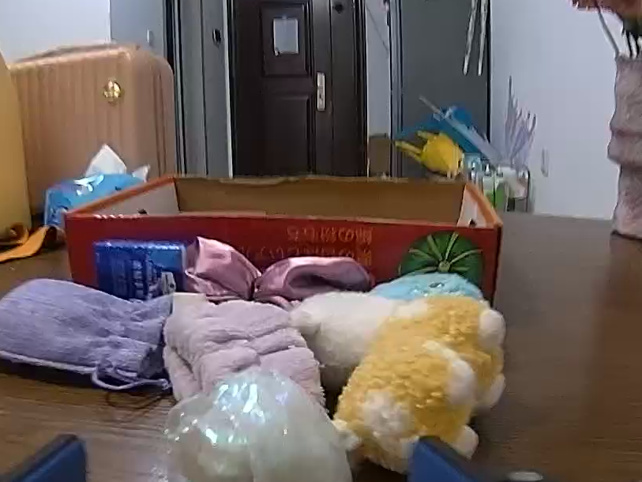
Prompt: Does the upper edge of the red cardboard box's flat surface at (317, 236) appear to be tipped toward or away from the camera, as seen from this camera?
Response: toward

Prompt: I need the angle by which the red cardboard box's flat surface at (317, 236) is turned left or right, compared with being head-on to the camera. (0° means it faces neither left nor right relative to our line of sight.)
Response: 7° left

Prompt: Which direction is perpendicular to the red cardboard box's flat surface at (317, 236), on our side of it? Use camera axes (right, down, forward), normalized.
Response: x=-0.12, y=0.27, z=-0.96

